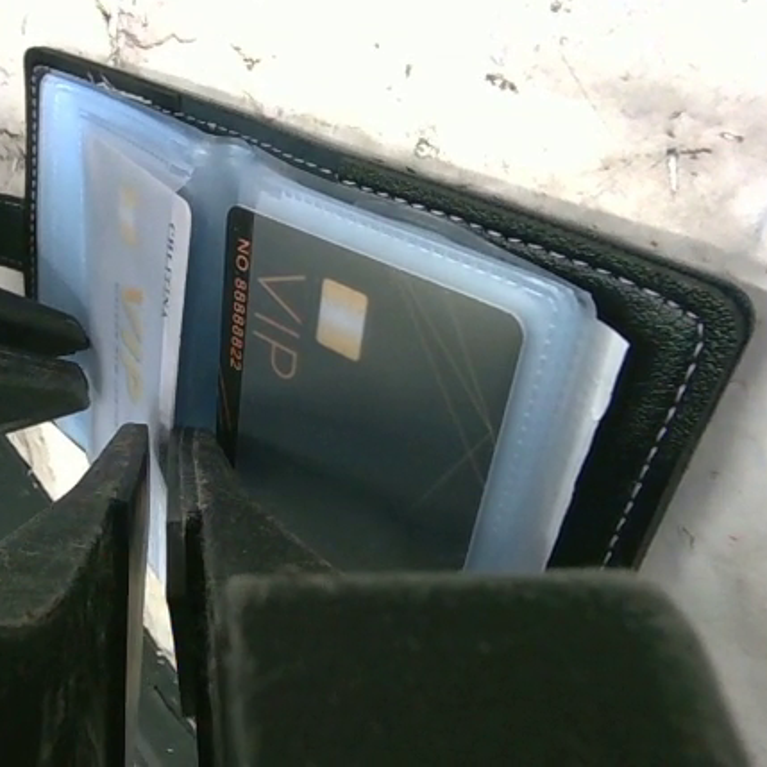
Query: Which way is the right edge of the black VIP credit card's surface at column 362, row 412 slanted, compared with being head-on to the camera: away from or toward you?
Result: Toward.
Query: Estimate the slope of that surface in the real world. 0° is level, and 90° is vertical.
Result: 2 degrees.
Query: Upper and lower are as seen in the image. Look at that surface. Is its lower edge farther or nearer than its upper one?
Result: Farther.
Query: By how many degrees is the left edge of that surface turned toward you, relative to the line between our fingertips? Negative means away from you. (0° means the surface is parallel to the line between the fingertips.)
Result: -49
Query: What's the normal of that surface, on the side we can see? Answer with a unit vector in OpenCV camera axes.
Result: x=-0.59, y=0.31, z=-0.74
